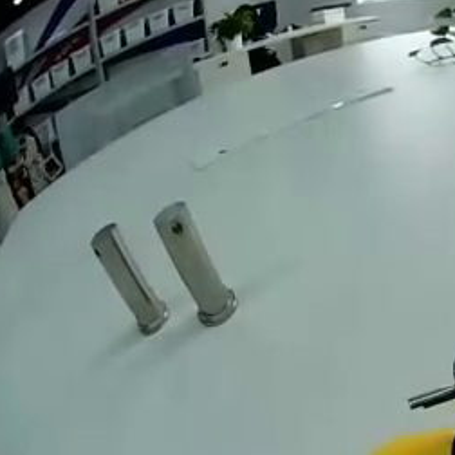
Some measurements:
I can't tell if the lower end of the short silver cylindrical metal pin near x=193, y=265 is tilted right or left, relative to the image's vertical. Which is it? right
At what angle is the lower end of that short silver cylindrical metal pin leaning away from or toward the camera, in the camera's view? 29 deg away
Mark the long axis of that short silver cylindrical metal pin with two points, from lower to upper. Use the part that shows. x=224, y=321 and x=167, y=207
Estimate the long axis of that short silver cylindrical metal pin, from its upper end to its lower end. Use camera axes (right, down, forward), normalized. (0.36, 0.82, 0.44)
